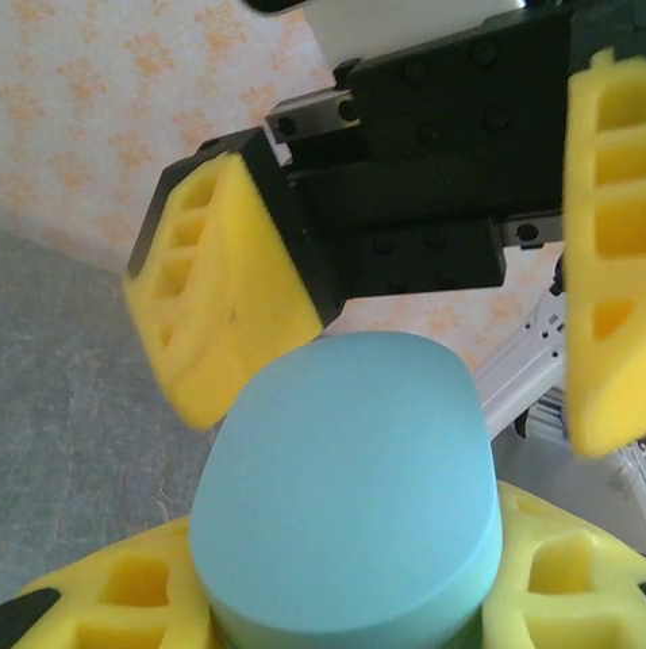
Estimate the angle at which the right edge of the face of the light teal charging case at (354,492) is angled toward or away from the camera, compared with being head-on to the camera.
toward the camera by 4°
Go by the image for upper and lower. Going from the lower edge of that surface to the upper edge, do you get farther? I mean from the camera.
yes
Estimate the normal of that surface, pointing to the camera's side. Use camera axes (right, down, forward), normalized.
(-0.09, -0.88, -0.47)
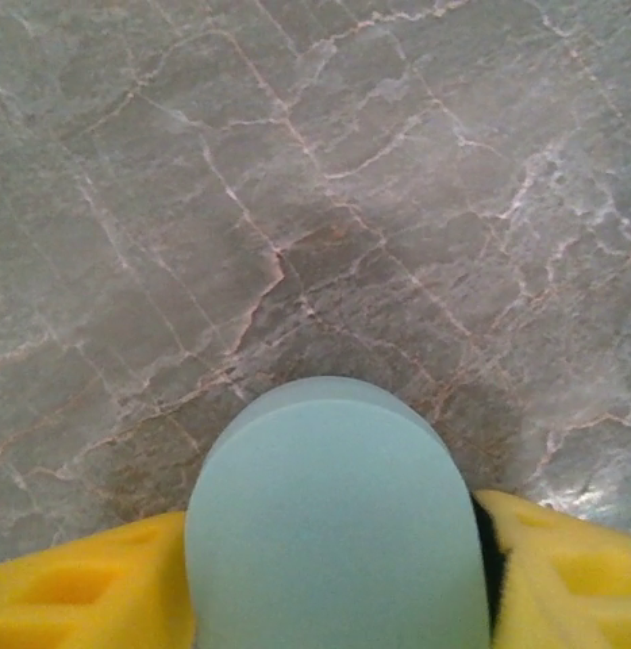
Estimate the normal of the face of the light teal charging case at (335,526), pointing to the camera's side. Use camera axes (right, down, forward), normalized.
(0.00, -0.01, -1.00)
